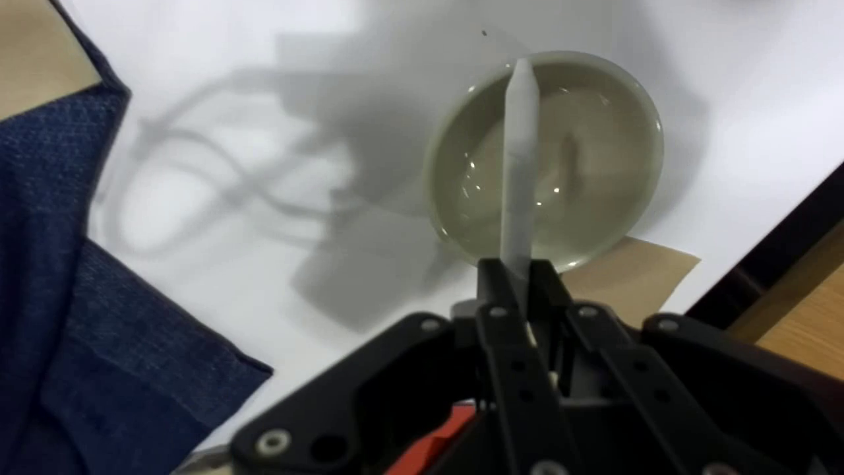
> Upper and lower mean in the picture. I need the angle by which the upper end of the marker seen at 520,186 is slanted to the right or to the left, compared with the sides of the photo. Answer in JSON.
{"direction": "right", "degrees": 2}
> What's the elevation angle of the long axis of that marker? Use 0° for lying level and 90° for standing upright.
17°.
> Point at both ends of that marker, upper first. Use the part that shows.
526,58 and 515,307
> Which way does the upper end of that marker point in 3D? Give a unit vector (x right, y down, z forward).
(0.00, -0.98, -0.21)
